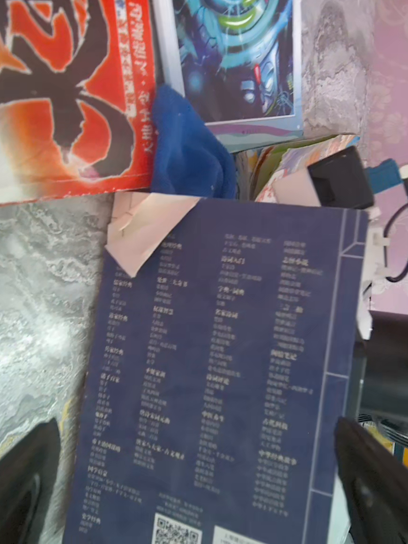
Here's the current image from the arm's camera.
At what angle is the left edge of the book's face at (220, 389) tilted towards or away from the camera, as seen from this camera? away from the camera by 14 deg
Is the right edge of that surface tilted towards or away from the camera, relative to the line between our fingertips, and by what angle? towards the camera by 17 deg
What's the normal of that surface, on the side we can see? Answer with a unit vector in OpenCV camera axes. x=-0.28, y=-0.02, z=-0.96
